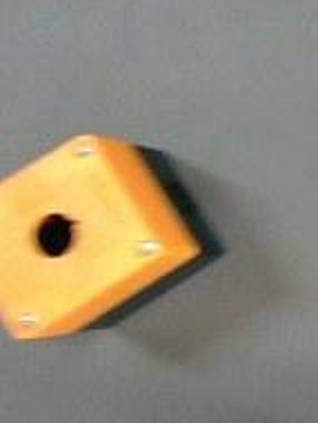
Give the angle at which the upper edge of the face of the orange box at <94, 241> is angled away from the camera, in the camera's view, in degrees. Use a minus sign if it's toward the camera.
1
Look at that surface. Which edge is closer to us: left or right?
the right edge
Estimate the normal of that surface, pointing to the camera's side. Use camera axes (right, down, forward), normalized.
x=-0.50, y=-0.04, z=-0.86
